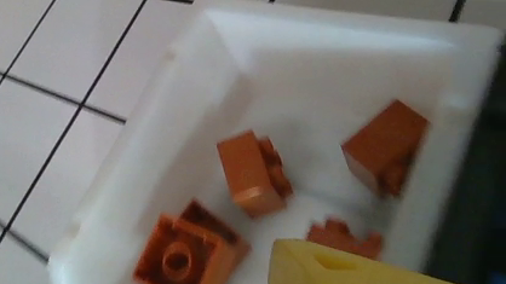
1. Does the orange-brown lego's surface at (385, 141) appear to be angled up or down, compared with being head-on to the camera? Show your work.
Normal (right, down, forward): [-0.31, -0.40, -0.86]
Result: up
